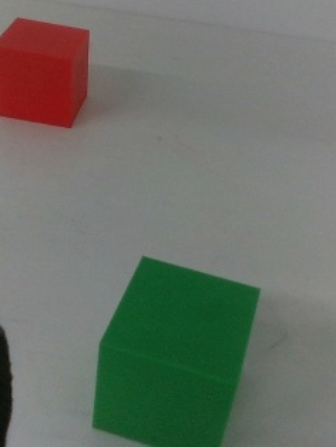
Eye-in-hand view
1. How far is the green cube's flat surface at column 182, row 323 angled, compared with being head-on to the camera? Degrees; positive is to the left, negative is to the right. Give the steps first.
Normal (right, down, forward): x=0.11, y=-0.75, z=-0.65
Result: -10
